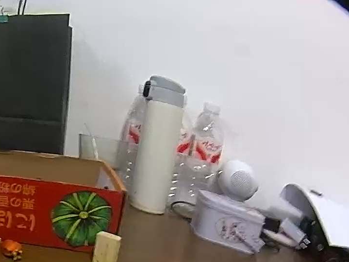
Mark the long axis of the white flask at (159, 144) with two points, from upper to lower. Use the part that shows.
(169, 78) and (145, 211)
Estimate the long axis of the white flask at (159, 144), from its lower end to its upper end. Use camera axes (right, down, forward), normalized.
x=0.22, y=-0.97, z=0.01
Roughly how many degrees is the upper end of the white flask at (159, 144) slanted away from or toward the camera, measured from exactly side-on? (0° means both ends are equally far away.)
2° toward the camera.
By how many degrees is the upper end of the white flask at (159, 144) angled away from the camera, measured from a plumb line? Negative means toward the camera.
0
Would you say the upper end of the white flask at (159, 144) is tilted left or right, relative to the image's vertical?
Right.
